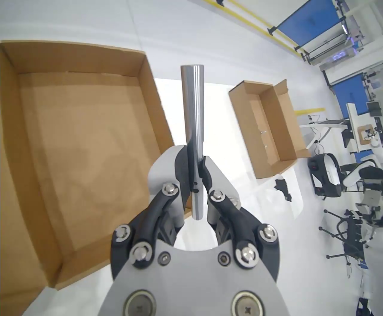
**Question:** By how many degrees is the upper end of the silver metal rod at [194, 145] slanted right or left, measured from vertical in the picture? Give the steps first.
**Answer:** Ends: upper [192, 64]; lower [196, 219]
Result: 2° left

